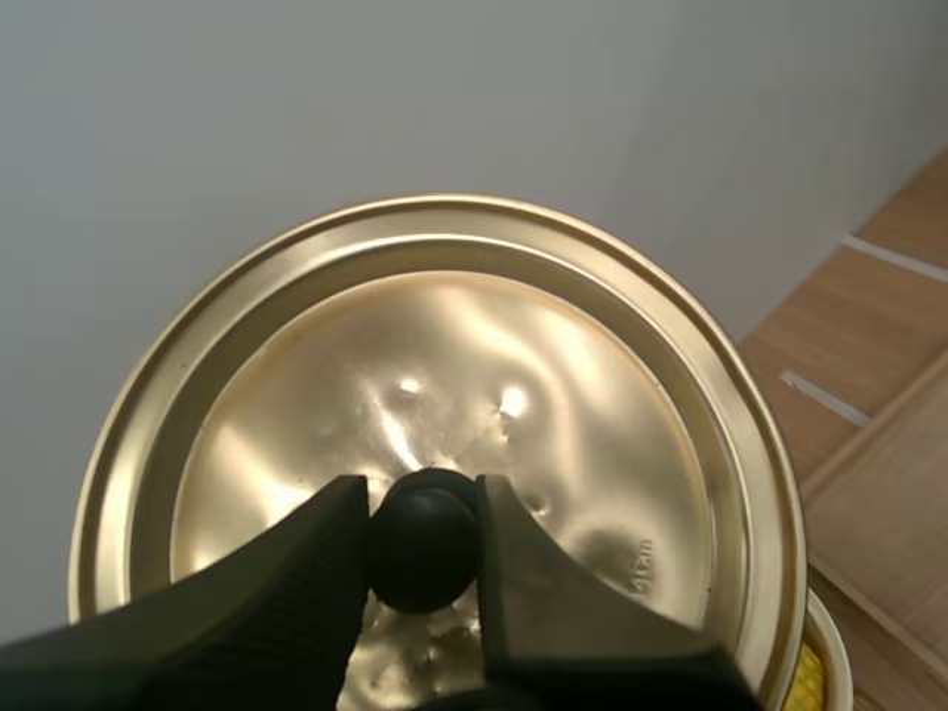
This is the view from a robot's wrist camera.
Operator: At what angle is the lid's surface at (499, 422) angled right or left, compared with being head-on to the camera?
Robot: 0°.
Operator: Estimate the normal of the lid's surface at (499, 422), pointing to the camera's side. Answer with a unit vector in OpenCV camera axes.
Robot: x=-0.05, y=-0.17, z=-0.98
